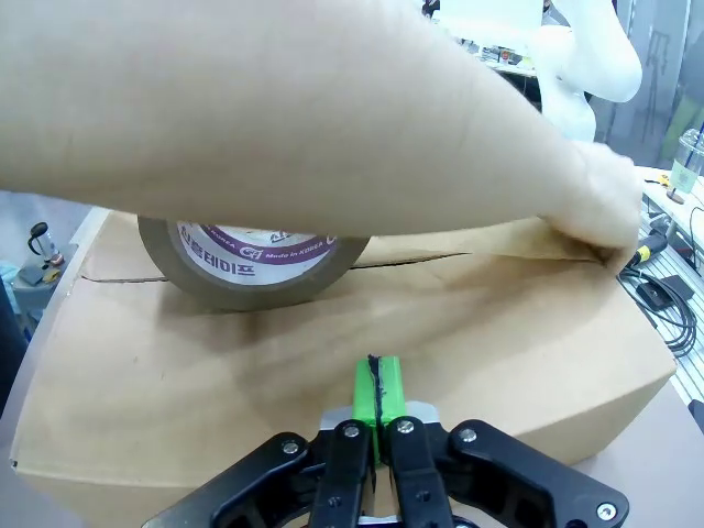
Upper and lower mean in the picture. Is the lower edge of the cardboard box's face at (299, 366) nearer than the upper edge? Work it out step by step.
Normal (right, down, forward): (0.04, -0.78, -0.62)
Result: yes
